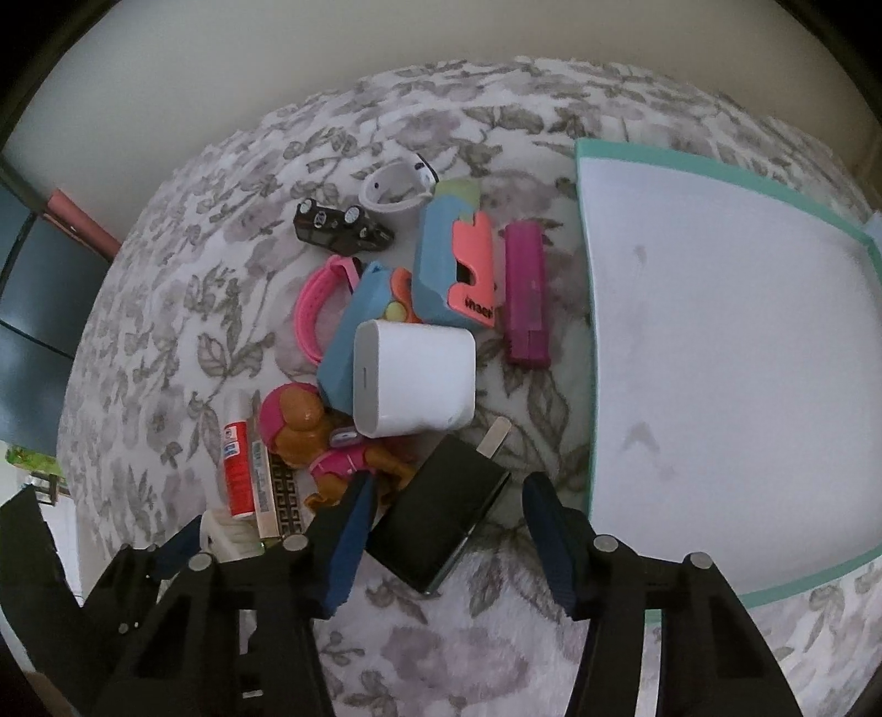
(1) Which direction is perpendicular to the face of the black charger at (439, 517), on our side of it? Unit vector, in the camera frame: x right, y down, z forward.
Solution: [-0.20, -0.43, -0.88]
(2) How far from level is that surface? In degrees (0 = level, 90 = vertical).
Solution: 6 degrees
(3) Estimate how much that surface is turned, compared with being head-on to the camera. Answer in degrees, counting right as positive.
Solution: -12
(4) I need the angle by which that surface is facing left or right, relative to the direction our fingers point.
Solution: Left by 13 degrees
